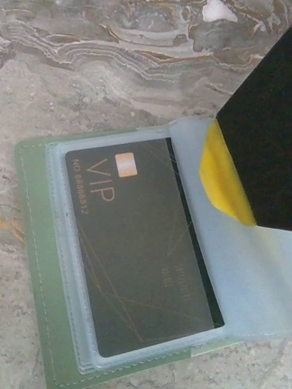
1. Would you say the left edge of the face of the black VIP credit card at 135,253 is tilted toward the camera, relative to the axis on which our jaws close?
yes
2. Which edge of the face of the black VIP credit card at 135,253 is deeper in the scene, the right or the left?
the right edge
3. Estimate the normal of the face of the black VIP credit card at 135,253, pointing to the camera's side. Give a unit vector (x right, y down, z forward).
[0.18, -0.25, -0.95]
